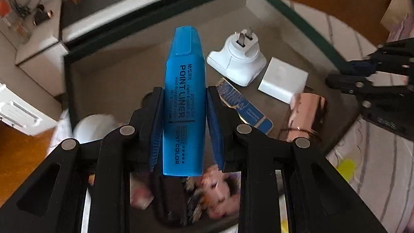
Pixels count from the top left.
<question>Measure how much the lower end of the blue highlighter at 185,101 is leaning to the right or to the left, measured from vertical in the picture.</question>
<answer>Left by 1°</answer>
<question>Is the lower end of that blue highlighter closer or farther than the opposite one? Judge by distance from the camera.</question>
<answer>Closer</answer>
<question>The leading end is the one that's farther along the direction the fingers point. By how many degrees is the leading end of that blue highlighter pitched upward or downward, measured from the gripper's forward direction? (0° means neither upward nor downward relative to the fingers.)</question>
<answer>Up by 42°</answer>
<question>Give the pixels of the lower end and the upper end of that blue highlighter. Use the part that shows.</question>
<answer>182,176 and 186,26</answer>
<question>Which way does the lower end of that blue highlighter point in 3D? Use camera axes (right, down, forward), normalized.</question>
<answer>[0.02, 0.98, -0.19]</answer>
